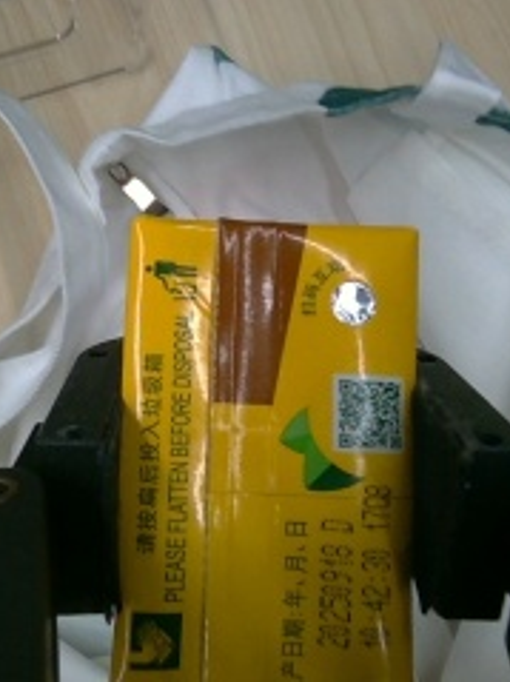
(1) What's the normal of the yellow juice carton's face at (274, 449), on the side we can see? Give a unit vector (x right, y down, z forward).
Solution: x=0.16, y=-0.09, z=-0.98
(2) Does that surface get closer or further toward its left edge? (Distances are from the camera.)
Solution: Closer
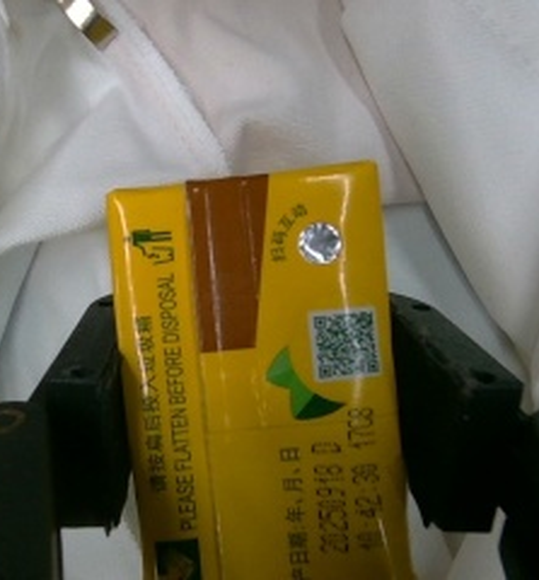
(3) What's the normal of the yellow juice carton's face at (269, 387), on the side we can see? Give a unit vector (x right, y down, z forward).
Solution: x=0.12, y=0.08, z=-0.99
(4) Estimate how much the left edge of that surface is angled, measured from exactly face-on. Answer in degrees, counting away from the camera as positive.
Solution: -7
